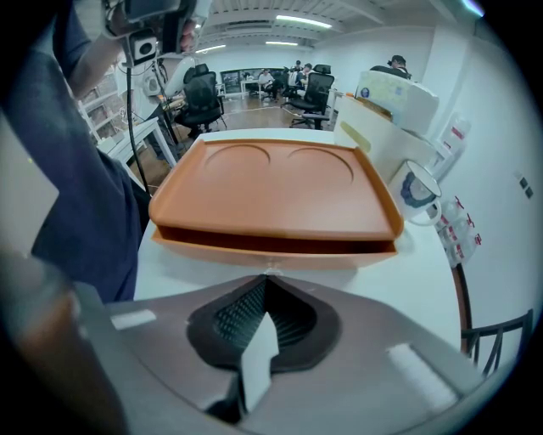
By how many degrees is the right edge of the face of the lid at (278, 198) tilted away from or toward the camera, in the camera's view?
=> 4° away.
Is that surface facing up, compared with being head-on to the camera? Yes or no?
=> Yes.
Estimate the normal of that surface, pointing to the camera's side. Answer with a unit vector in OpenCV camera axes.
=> [0.01, -0.48, -0.87]
